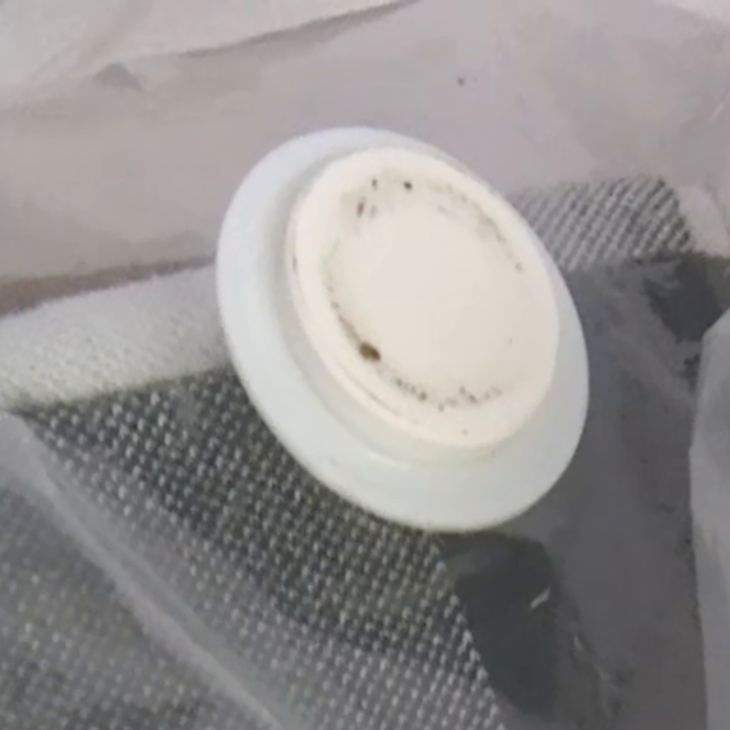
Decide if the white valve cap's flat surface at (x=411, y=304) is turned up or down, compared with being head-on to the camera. Up
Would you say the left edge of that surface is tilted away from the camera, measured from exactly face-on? No
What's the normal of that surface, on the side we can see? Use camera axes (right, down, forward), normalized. (0.21, -0.54, -0.82)
